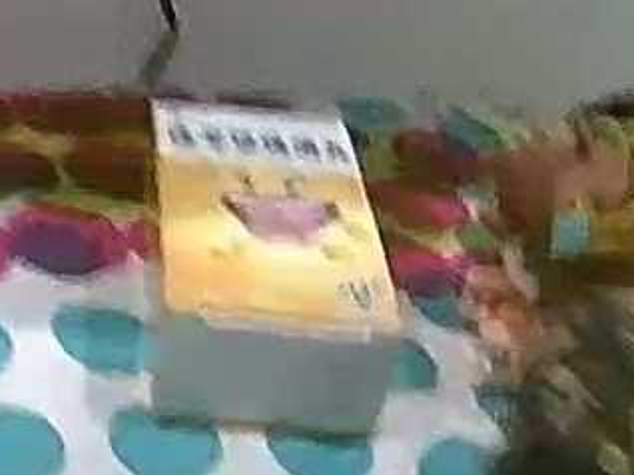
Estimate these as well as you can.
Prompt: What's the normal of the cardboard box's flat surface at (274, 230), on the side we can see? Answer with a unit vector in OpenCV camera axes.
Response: (0.19, -0.81, -0.55)

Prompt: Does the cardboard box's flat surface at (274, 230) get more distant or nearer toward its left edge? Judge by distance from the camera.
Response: Nearer.

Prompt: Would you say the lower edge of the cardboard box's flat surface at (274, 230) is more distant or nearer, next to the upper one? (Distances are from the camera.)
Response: Nearer.

